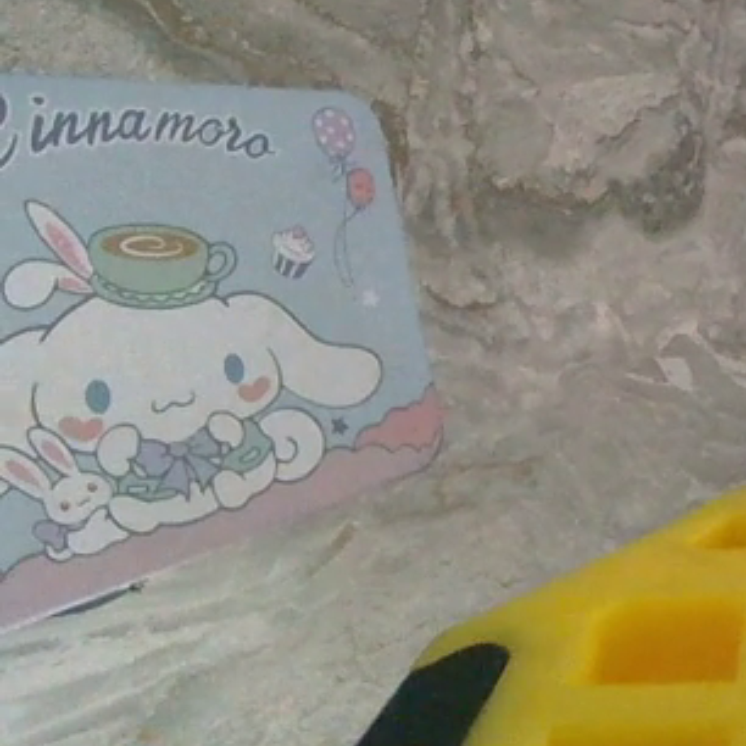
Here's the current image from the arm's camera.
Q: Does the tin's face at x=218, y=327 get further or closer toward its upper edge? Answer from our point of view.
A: Further.
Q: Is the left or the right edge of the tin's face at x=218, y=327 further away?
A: The right edge.
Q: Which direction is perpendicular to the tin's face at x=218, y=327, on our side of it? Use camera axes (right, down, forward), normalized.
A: [0.62, -0.13, -0.78]
